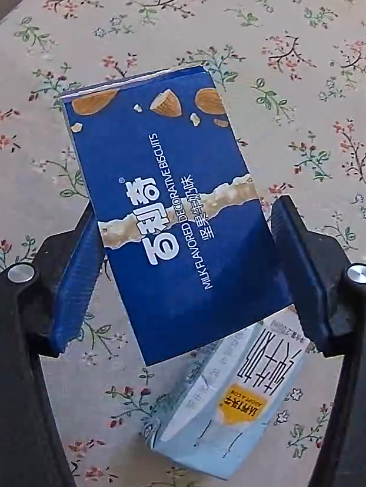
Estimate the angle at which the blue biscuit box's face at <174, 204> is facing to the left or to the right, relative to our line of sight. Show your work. Normal (right, down, forward): x=0.23, y=-0.04, z=-0.97
Result: 12° right
